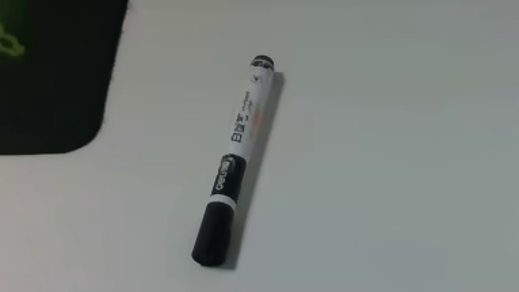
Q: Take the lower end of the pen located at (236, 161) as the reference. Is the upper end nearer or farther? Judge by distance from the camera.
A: Farther
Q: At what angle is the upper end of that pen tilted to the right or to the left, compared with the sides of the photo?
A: Right by 17 degrees
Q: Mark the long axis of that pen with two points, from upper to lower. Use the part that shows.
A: (267, 56) and (203, 265)
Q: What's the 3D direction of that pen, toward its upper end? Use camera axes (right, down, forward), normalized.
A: x=0.22, y=-0.77, z=0.60
